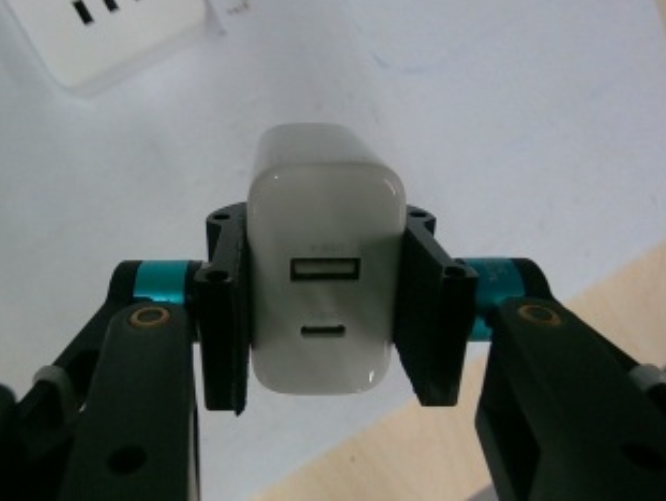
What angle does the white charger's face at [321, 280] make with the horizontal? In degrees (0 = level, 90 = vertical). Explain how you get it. Normal (right, down, forward): x=0.14, y=0.34, z=-0.93
Up: x=0.31, y=0.15, z=-0.94
Result: 14 degrees
